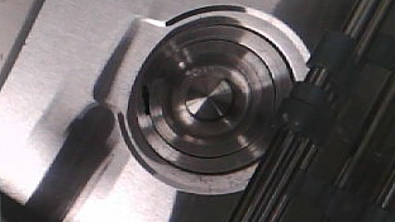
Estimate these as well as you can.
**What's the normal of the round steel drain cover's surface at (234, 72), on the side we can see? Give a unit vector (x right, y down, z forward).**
x=-0.18, y=-0.17, z=-0.97

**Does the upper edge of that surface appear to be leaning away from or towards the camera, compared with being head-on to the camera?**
Away.

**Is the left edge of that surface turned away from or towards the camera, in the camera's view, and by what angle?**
8° away.

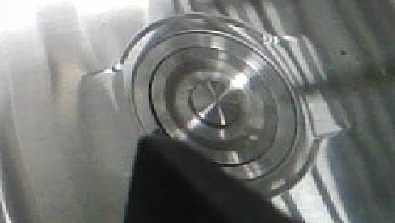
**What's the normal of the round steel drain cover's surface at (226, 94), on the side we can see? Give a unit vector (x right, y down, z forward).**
x=0.35, y=-0.34, z=-0.87

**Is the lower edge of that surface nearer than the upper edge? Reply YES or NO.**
YES

